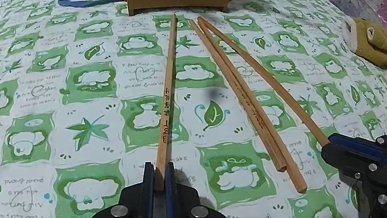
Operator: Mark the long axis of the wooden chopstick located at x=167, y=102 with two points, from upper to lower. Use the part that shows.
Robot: x=174, y=14 and x=158, y=191
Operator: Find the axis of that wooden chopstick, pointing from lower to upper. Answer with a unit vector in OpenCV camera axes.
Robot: (-0.01, -0.76, 0.65)
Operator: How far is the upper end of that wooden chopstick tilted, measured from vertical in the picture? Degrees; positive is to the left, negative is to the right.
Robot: -5
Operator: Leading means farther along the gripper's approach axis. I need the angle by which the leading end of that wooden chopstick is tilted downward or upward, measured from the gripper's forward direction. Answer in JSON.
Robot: {"direction": "up", "degrees": 36}
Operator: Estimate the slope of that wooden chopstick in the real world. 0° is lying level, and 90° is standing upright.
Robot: 1 deg.
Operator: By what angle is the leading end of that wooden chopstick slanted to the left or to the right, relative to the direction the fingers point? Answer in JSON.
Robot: {"direction": "right", "degrees": 7}
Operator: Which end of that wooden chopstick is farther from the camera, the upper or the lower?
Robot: The upper end.
